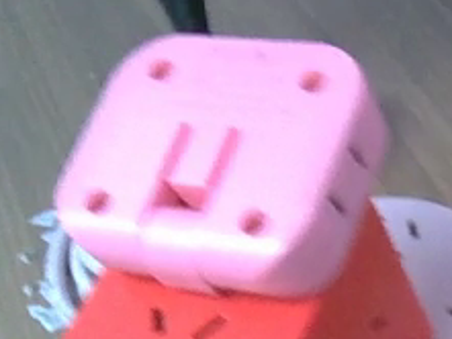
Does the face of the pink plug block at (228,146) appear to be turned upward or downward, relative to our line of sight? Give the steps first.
Normal (right, down, forward): [-0.47, -0.59, -0.66]
Result: up
